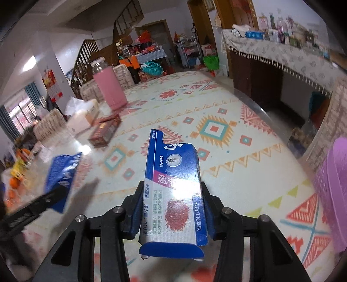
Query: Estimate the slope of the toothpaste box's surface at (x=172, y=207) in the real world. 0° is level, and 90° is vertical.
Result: 14°
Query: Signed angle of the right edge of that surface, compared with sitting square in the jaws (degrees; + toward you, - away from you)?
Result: 2
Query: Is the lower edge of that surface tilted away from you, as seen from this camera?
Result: No
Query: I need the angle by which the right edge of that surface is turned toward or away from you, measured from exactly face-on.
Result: 1° toward
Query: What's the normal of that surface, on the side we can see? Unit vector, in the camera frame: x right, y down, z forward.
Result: x=-0.02, y=-0.74, z=-0.67
